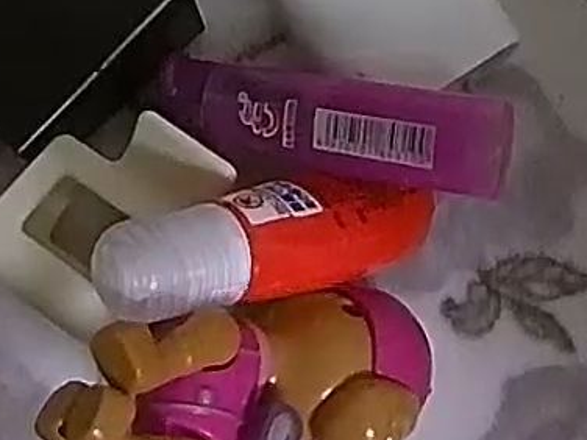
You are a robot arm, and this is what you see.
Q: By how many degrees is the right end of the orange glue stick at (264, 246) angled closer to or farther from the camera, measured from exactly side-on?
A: 34° farther
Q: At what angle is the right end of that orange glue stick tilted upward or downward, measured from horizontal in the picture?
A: 10° up
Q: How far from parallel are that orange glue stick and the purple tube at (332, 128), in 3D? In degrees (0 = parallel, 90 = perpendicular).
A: 68°
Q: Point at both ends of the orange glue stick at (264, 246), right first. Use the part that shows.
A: (436, 211) and (91, 274)
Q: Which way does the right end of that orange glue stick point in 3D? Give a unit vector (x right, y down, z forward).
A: [0.81, -0.14, 0.57]
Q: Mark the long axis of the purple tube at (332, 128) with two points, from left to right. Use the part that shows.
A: (154, 96) and (510, 155)
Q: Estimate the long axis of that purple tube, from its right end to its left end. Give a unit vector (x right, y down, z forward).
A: [-0.85, -0.20, 0.49]
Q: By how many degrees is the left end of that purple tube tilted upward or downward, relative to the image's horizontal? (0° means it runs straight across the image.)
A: 9° up
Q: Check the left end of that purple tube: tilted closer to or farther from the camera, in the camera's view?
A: farther
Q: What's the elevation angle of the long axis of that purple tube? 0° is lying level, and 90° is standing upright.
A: 28°
